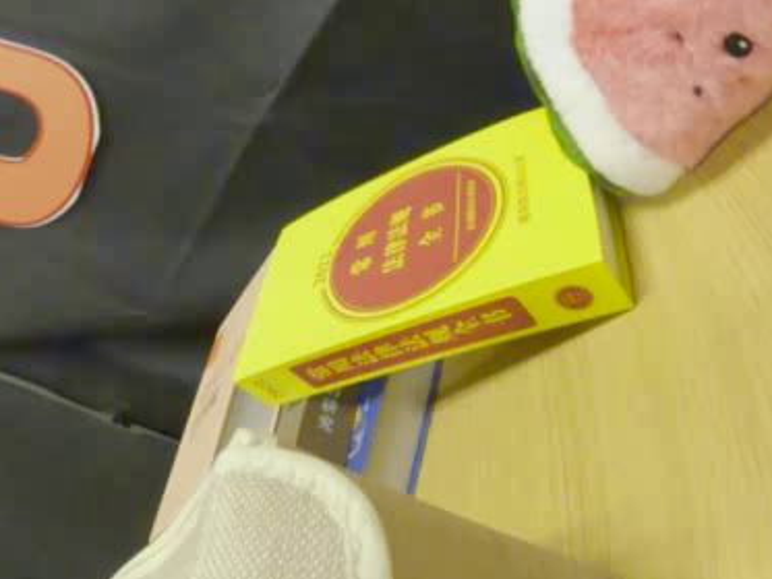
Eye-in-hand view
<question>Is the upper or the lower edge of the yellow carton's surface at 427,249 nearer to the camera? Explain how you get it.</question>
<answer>Normal (right, down, forward): (-0.57, -0.58, -0.58)
Result: Lower.</answer>
